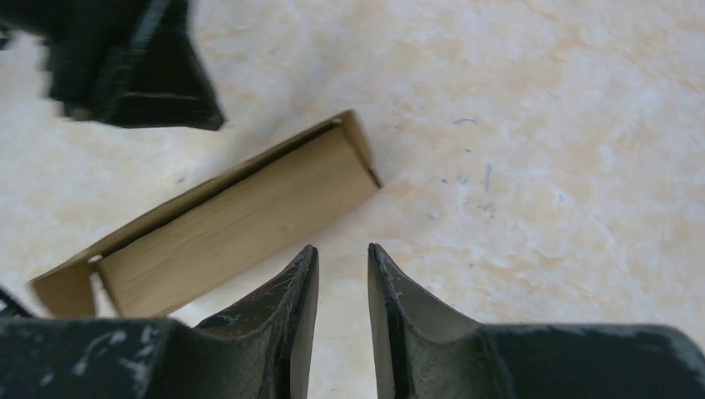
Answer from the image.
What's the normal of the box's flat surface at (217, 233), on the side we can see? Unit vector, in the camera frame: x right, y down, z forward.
[0.13, 0.01, -0.99]
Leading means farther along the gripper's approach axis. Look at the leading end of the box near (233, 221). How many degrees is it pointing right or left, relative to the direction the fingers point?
Right by 64 degrees.
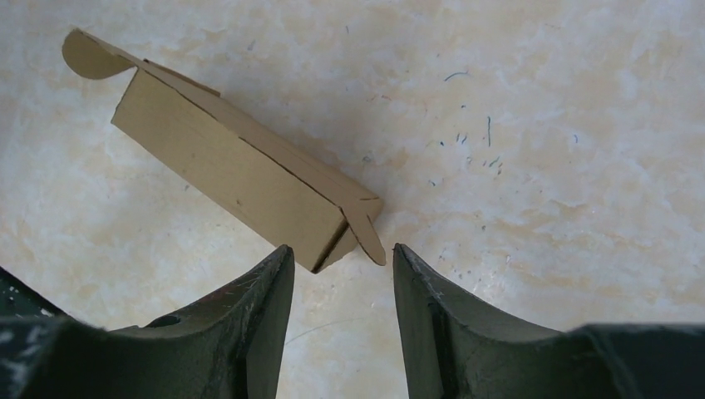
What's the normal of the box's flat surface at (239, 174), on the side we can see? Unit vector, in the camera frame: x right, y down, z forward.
[-0.25, 0.07, -0.97]
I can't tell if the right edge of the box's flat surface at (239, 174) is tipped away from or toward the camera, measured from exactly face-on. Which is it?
Toward the camera.
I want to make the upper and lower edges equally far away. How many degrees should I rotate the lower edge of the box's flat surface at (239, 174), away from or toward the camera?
0 degrees.
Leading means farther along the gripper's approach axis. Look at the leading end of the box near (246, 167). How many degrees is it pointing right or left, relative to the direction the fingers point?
Left by 57 degrees.
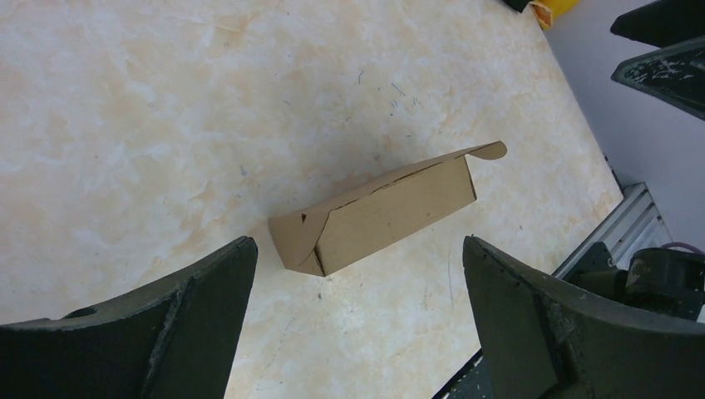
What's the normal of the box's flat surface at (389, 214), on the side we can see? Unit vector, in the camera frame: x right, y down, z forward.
[0.50, -0.04, -0.86]
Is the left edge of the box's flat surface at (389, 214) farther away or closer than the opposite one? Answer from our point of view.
Closer.
